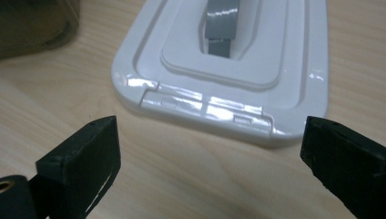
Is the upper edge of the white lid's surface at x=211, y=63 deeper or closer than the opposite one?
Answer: Deeper.
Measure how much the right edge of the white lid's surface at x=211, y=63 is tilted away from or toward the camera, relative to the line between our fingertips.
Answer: Away by 1 deg.
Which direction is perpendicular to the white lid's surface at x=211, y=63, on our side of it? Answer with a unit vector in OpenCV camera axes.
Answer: x=0.02, y=-0.52, z=-0.86
